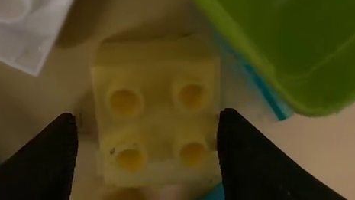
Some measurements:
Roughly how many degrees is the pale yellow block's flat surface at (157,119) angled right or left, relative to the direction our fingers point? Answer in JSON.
{"direction": "none", "degrees": 0}
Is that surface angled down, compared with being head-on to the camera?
Yes.
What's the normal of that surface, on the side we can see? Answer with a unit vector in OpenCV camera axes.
x=0.09, y=0.41, z=-0.91
